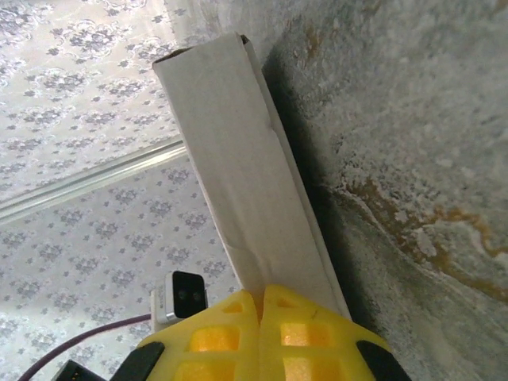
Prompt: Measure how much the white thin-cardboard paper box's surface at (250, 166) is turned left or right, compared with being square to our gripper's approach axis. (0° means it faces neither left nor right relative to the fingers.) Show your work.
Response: Normal (right, down, forward): [0.06, 0.11, -0.99]
Fingers: [0.00, -0.42, 0.91]
Result: Right by 4 degrees

